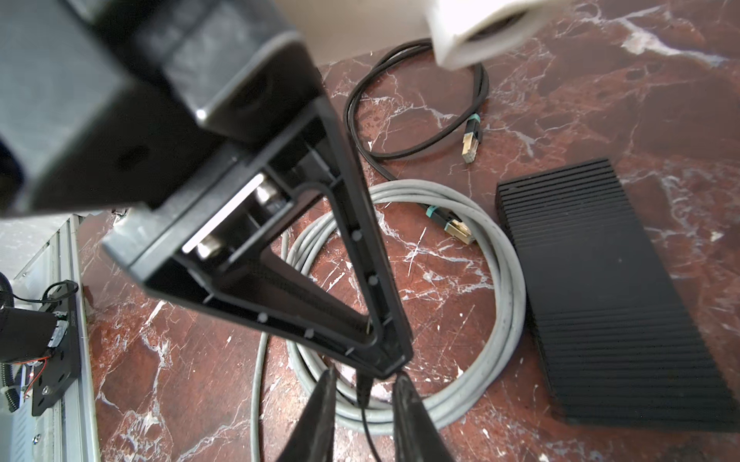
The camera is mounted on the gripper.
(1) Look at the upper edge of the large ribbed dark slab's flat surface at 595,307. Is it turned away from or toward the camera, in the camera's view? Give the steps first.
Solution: Normal (right, down, forward): [-0.35, -0.43, -0.83]
Result: Away
